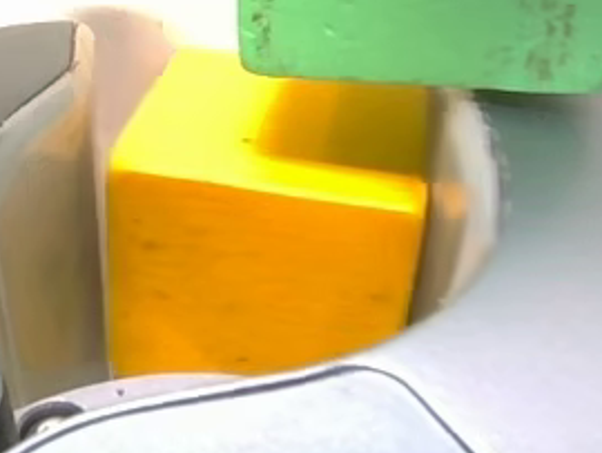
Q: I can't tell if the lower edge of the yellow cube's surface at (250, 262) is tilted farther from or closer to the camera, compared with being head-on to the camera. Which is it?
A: farther from the camera
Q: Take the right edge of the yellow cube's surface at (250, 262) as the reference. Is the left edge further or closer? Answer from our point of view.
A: further
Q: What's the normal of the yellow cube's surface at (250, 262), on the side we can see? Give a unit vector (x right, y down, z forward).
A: [-0.11, 0.51, -0.85]
